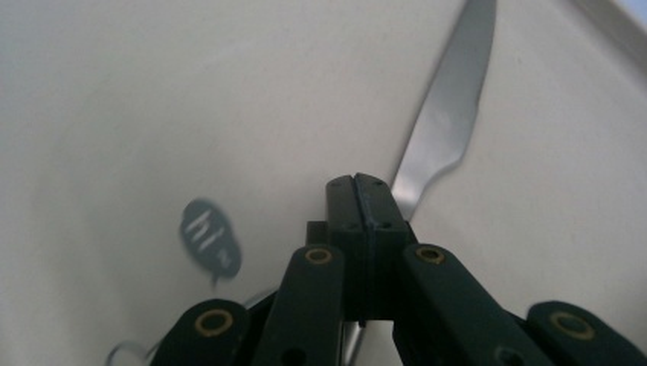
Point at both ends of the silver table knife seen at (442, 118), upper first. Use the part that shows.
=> (492, 0) and (401, 217)
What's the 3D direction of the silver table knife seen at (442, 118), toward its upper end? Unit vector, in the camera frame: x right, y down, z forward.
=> x=0.43, y=-0.88, z=0.21
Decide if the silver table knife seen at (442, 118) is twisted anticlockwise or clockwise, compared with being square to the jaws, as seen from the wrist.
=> Clockwise
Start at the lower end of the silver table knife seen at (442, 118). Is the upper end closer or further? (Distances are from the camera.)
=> Further
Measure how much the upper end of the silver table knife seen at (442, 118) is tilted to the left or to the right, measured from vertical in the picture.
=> 23 deg to the right
